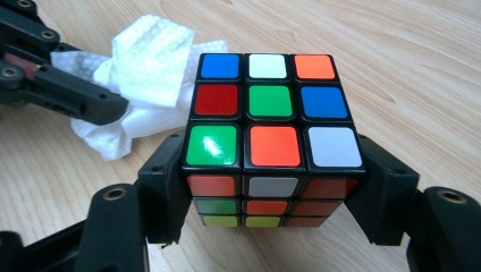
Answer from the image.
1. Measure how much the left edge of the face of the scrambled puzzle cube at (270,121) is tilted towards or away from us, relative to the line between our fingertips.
away by 1°
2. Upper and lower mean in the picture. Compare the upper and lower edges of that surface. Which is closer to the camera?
lower
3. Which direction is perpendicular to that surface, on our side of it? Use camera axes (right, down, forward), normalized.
[0.00, -0.54, -0.84]
